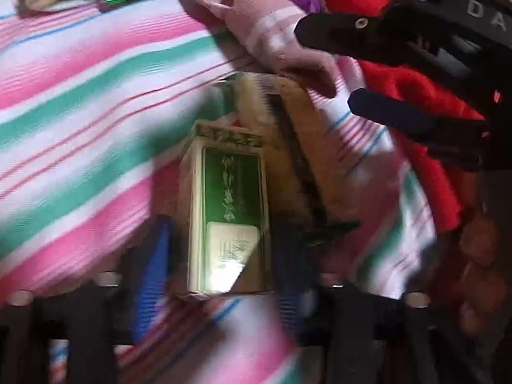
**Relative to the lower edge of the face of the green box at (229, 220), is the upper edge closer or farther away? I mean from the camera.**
Farther away.

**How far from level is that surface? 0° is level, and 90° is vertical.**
8 degrees.

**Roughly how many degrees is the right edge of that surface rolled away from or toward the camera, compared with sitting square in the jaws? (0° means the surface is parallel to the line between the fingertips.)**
13 degrees away.

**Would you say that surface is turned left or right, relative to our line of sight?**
Right.

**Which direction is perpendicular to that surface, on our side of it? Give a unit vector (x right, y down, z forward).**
x=0.34, y=-0.33, z=-0.88

